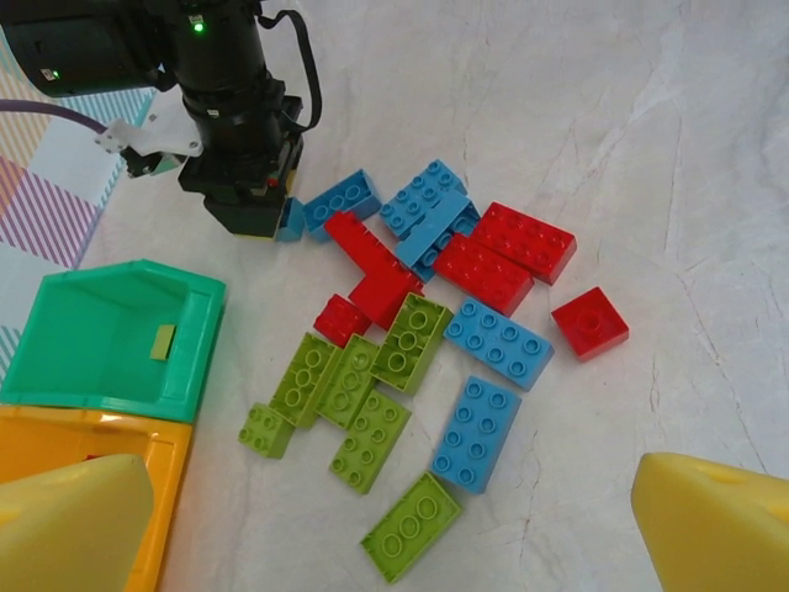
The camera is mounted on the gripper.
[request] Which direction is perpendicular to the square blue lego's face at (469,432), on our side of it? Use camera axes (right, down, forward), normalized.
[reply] (-0.41, -0.34, -0.85)
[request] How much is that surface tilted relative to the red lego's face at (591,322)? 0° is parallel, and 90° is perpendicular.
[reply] 2 degrees
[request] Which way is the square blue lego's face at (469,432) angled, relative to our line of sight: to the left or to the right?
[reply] left
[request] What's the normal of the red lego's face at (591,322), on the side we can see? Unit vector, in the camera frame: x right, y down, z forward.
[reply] (-0.38, -0.33, -0.86)
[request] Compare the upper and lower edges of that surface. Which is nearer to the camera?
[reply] lower
